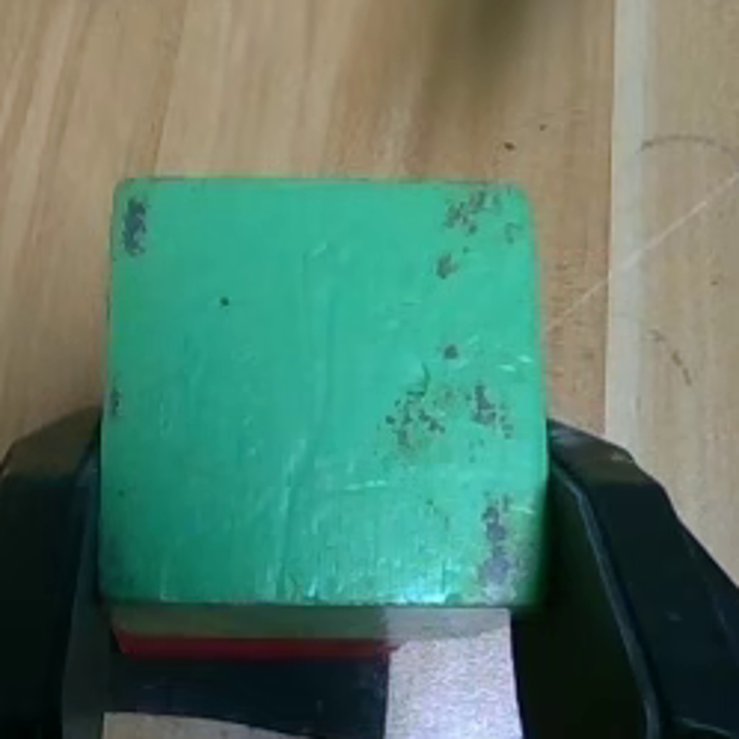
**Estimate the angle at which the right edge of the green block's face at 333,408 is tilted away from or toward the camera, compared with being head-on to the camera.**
6 deg away from the camera.

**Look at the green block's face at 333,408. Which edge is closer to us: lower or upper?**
The lower edge.

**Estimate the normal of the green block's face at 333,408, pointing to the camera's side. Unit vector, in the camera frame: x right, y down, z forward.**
(0.13, -0.28, -0.95)

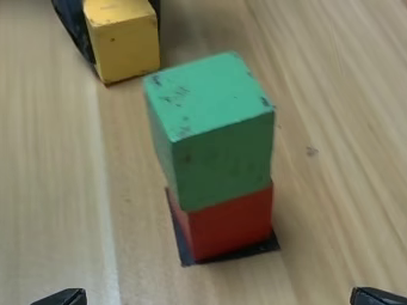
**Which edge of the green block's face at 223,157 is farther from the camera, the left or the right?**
The right edge.

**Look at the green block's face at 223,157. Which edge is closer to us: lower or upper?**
The upper edge.

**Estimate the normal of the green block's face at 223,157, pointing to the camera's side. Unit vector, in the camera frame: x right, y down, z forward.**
(0.32, 0.62, -0.72)

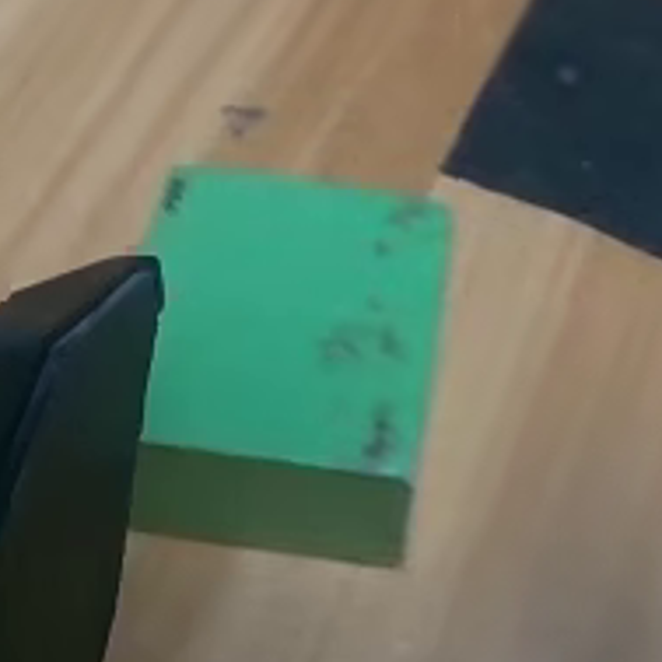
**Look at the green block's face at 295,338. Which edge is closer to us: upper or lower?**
The lower edge.

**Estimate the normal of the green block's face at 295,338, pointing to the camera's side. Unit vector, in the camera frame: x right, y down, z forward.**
(-0.01, -0.43, -0.90)

